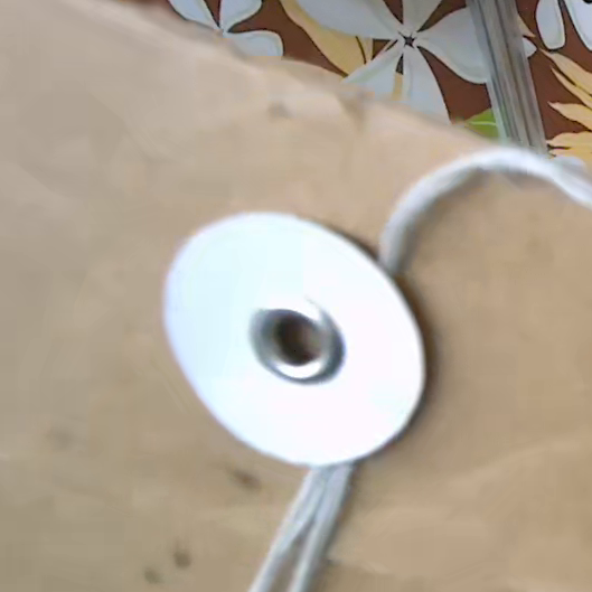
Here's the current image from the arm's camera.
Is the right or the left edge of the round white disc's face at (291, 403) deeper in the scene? Left
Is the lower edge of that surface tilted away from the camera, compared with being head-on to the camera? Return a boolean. True
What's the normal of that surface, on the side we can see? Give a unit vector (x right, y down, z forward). [-0.56, 0.35, -0.75]
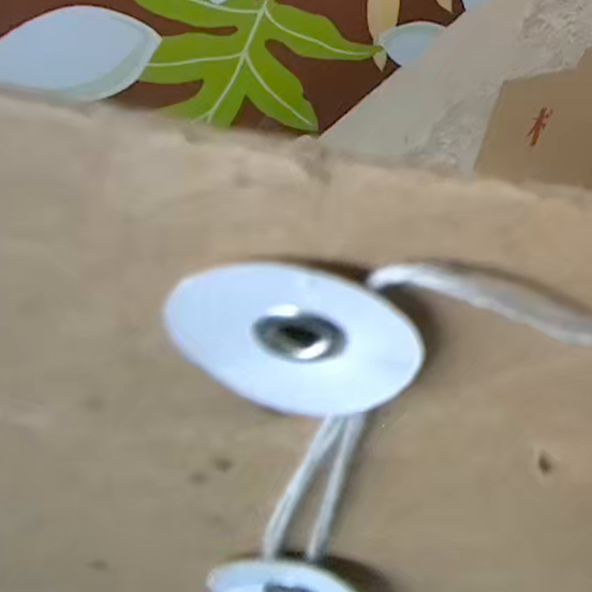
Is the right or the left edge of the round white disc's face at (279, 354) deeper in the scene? Left
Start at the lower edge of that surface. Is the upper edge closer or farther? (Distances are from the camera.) Closer
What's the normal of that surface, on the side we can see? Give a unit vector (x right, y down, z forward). [-0.40, 0.76, -0.51]
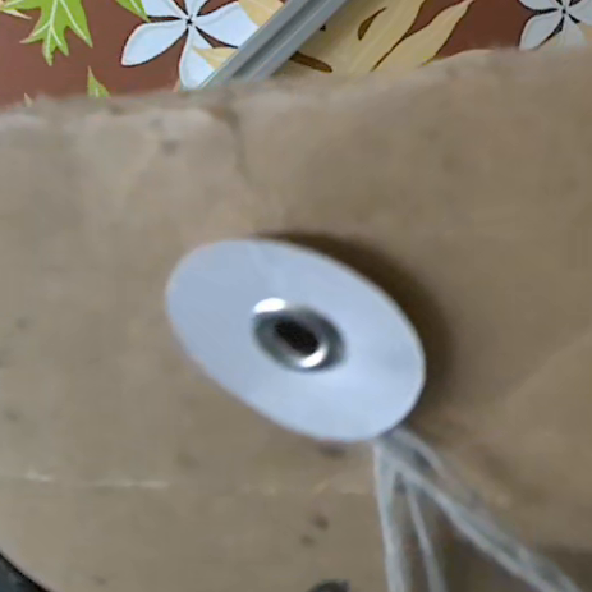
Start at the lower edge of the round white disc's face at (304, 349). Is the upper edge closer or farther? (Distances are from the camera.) Closer
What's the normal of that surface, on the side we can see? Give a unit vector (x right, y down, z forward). [-0.36, 0.62, -0.70]
